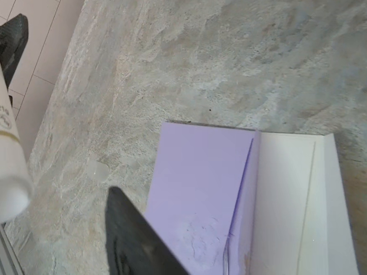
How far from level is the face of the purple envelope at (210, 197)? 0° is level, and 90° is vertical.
2°
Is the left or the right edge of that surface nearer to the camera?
right
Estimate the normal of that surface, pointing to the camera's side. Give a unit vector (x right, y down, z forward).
[-0.60, -0.25, -0.76]
